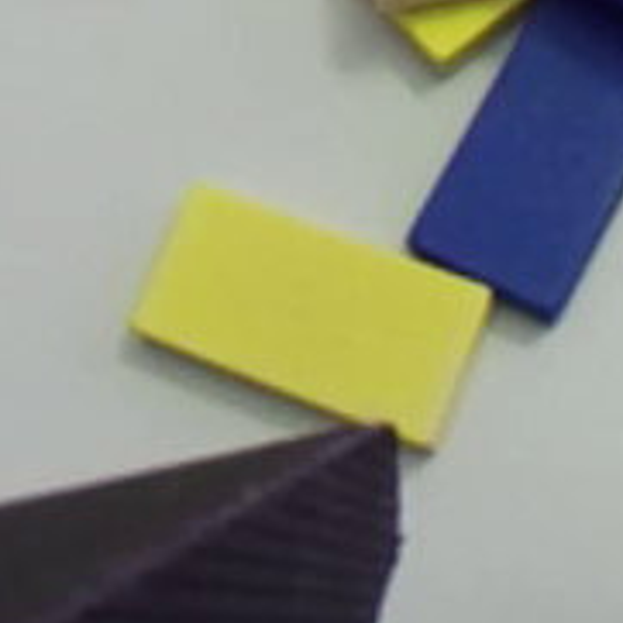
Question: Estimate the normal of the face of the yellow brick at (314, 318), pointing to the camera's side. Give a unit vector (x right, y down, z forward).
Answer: [-0.22, -0.24, -0.95]

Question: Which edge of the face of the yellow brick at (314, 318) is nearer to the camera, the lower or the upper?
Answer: lower

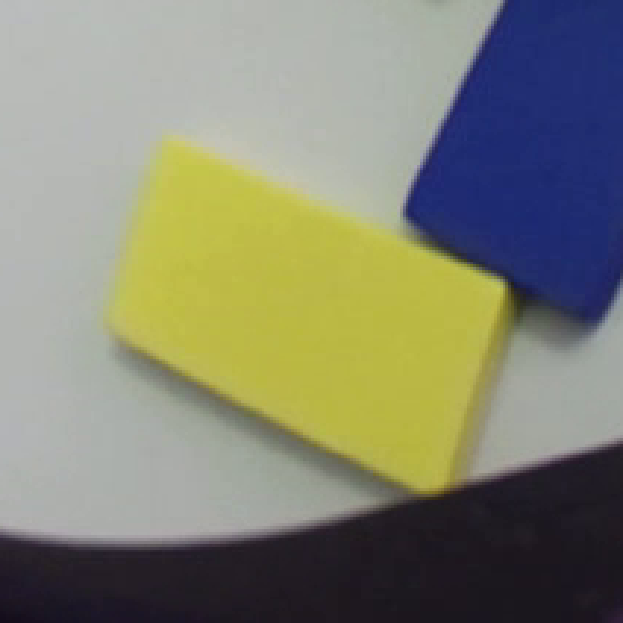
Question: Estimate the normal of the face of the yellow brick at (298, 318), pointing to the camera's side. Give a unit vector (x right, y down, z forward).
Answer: [-0.49, -0.04, -0.87]

